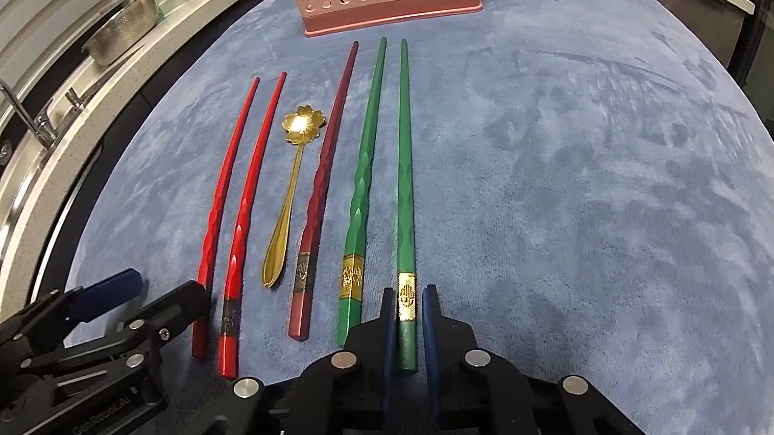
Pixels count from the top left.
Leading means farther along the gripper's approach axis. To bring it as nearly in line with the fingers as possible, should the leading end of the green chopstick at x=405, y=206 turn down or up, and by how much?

turn it down by 43°

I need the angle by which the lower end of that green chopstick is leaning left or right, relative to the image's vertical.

right by 1°

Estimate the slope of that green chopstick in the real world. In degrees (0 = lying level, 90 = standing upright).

1°

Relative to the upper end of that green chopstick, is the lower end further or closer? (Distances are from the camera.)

closer

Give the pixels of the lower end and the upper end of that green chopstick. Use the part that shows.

x=407, y=374 and x=404, y=39

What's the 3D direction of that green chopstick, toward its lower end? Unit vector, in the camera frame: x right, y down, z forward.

[-0.02, 0.85, -0.53]

